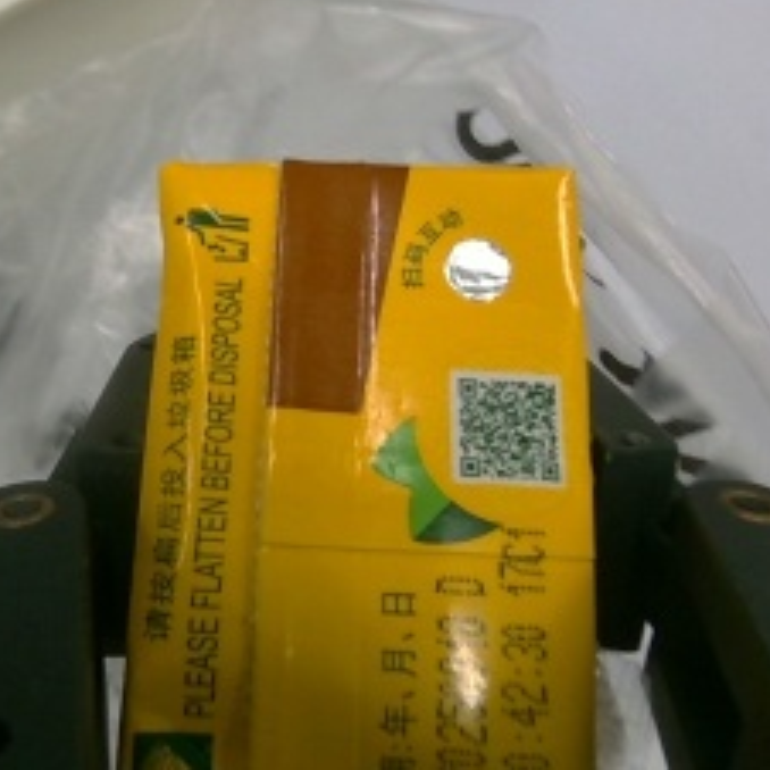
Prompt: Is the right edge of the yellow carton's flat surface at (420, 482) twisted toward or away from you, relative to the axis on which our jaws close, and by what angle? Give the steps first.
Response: Normal (right, down, forward): (0.09, -0.20, -0.98)
Line between the fingertips: (0.99, 0.00, 0.12)
Result: Toward by 1°

